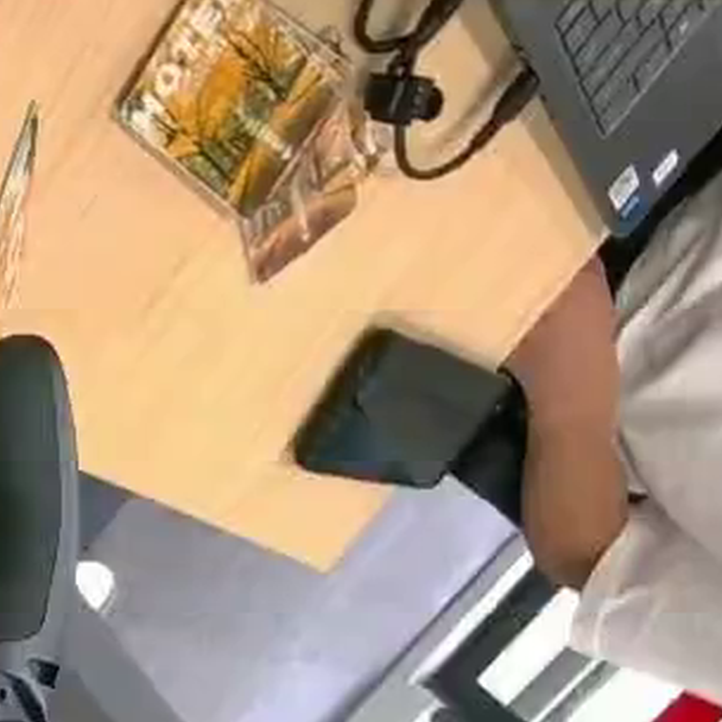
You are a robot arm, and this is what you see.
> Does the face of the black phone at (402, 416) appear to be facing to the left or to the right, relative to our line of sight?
right
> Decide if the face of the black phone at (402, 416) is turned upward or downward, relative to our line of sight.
down
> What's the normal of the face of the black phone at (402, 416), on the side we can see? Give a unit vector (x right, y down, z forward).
[0.75, 0.49, -0.45]
